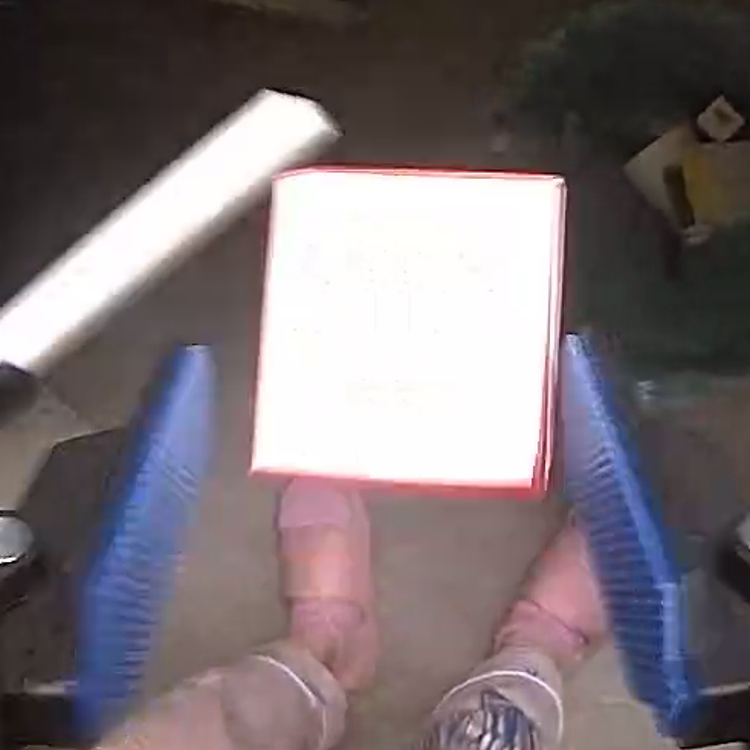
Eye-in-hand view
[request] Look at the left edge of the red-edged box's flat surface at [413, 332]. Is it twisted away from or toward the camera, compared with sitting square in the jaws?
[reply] Away.
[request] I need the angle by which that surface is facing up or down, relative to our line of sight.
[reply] Down by 1°.
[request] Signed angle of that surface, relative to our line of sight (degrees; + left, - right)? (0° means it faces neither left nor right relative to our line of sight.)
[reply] 6
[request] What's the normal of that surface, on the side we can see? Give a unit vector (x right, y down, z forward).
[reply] x=-0.15, y=0.05, z=-0.99
